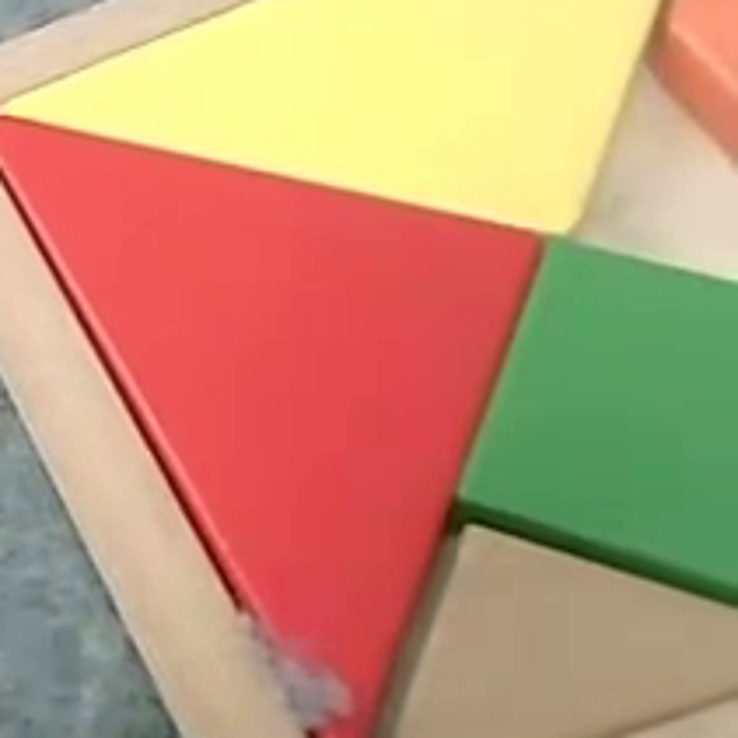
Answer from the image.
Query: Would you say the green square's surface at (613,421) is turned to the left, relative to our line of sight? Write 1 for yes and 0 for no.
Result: 0
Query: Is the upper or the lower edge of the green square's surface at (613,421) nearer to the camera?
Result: Lower
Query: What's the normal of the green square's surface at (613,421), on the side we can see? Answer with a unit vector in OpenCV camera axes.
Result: x=0.10, y=-0.51, z=-0.86
